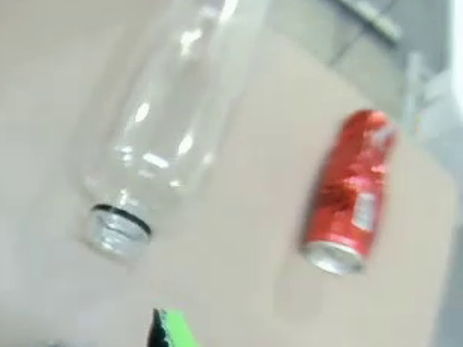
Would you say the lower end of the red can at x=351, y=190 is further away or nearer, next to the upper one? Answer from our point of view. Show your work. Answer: Ends: lower x=327, y=271; upper x=370, y=107
Axis, upper to lower (right, down, forward): x=-0.34, y=0.84, z=-0.43
Result: Nearer
